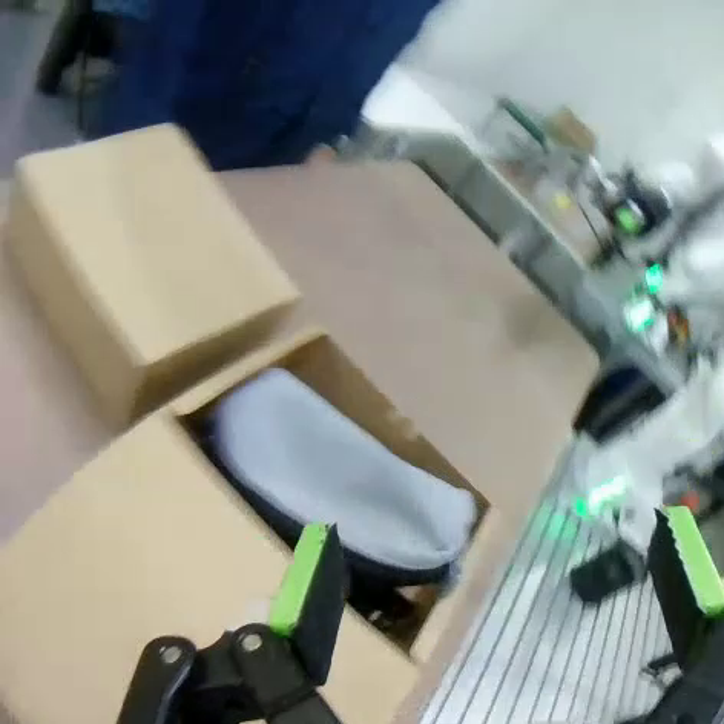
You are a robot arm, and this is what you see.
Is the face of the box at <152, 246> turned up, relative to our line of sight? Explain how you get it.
Normal (right, down, forward): x=0.52, y=-0.55, z=-0.65
Result: yep

